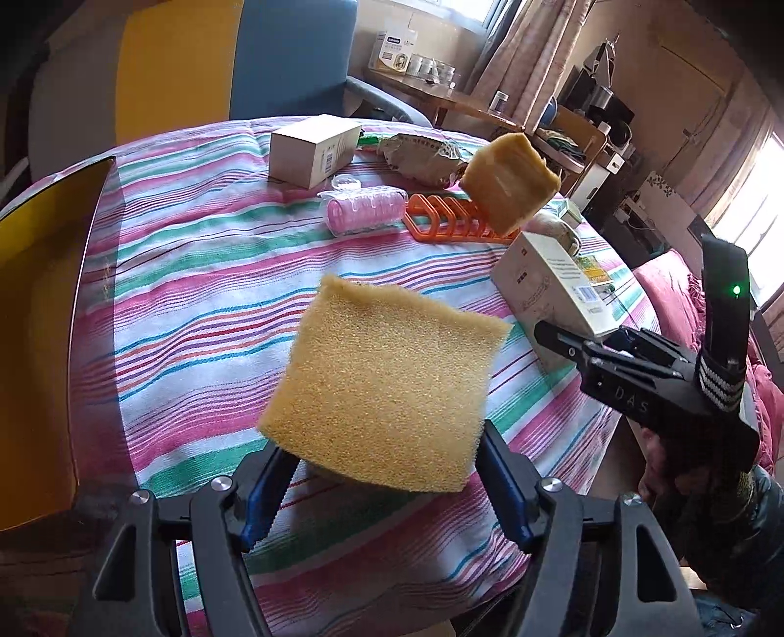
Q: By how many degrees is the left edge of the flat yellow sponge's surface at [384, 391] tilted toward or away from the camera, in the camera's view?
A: 9 degrees toward.
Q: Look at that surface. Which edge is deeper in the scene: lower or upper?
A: Upper.
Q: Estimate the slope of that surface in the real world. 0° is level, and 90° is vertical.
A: 15 degrees.
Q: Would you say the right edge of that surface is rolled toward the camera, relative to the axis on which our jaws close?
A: No.
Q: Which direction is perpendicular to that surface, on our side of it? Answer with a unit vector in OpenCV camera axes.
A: x=0.18, y=-0.41, z=-0.90
